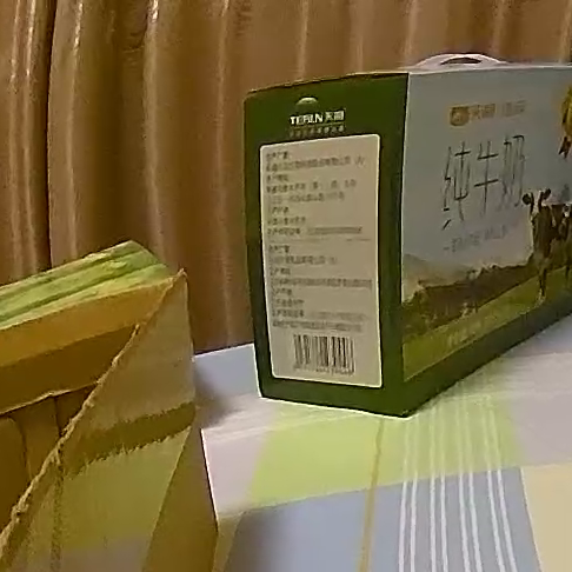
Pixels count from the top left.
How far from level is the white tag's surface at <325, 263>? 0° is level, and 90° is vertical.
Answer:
90°
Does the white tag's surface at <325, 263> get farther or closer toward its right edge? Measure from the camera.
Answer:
Closer
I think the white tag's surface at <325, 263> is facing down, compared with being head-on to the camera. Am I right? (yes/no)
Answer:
Yes
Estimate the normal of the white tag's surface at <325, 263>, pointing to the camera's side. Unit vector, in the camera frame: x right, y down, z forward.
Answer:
(-0.68, 0.24, -0.69)
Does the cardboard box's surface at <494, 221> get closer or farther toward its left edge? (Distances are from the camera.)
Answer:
Closer
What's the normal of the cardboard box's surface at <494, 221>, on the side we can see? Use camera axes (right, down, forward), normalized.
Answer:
(0.72, 0.06, -0.69)
